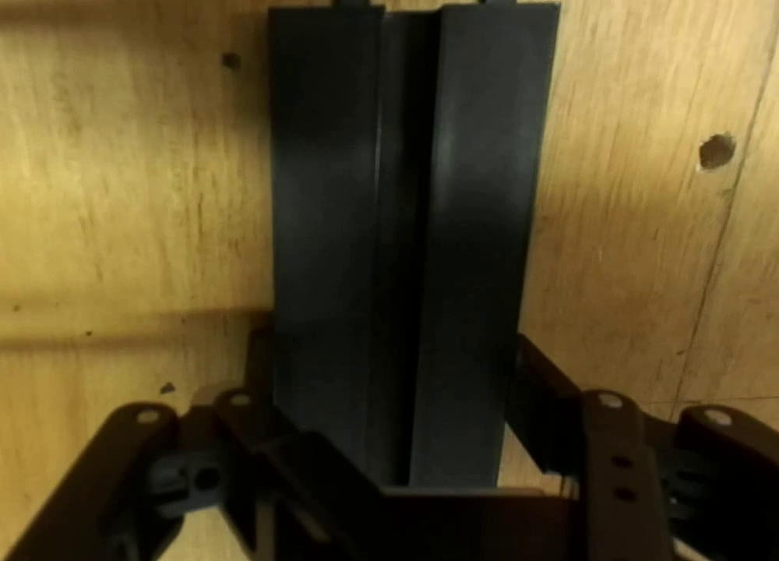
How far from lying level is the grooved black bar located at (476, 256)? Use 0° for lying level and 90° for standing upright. 0 degrees
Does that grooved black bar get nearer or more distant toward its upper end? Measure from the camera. Nearer
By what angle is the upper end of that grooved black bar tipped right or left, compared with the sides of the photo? Right by 5 degrees
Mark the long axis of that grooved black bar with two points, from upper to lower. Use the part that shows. (498, 4) and (454, 493)
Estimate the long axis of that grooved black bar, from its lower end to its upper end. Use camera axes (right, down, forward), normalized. x=0.03, y=-0.94, z=-0.35
